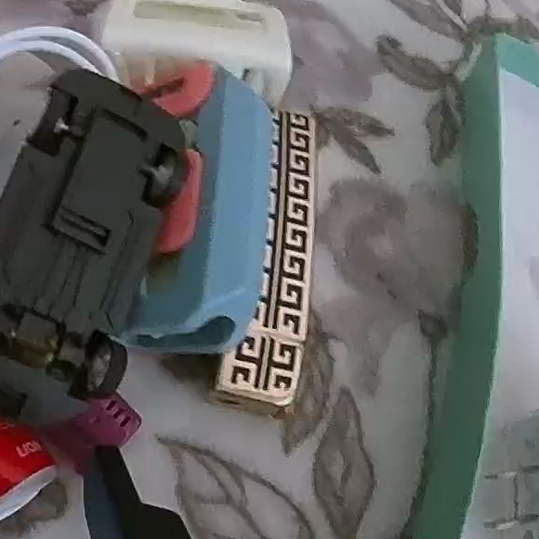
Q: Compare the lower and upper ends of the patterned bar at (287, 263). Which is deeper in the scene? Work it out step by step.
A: Ends: upper (297, 112); lower (263, 412)
Axis, lower to upper (right, down, forward): x=0.13, y=-0.91, z=0.39
Result: The upper end
